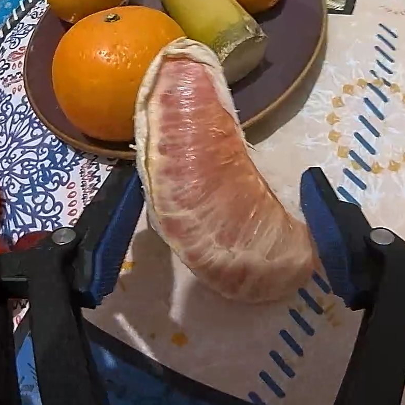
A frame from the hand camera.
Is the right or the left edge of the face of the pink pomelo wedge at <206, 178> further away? Right.
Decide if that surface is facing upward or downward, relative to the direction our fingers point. Up.
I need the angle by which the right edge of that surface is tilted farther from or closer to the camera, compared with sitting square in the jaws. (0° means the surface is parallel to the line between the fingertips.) 14° farther.
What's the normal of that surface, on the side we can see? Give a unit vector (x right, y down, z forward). [0.20, 0.07, -0.98]
